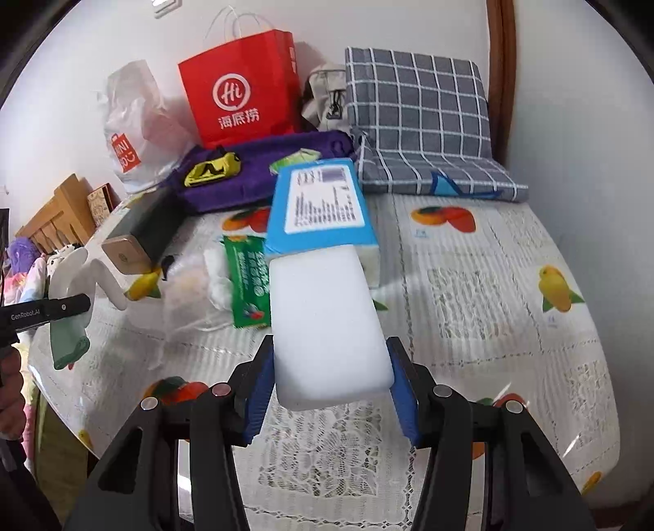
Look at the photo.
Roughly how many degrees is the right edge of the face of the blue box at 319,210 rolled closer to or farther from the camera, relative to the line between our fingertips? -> 6 deg closer to the camera
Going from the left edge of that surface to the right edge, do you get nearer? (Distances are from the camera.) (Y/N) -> Y
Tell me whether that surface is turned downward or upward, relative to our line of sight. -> upward
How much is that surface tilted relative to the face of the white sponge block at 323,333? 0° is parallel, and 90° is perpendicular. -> 3 deg
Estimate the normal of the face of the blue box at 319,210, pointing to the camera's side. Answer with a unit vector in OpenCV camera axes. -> (-0.11, -0.67, -0.74)
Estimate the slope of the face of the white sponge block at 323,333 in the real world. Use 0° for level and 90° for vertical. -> 5 deg
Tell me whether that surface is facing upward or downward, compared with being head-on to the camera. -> upward
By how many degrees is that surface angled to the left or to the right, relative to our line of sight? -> 7 deg to the left
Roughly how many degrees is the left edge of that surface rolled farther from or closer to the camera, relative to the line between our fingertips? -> 5 deg farther from the camera
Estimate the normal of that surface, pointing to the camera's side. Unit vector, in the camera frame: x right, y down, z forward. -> (-0.10, -0.63, -0.77)
